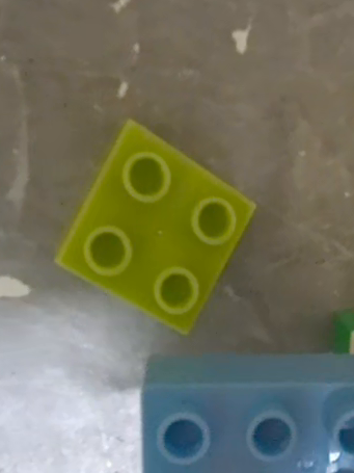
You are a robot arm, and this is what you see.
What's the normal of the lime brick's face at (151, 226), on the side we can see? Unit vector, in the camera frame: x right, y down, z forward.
[0.18, 0.16, -0.97]
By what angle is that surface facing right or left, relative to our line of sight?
9° right
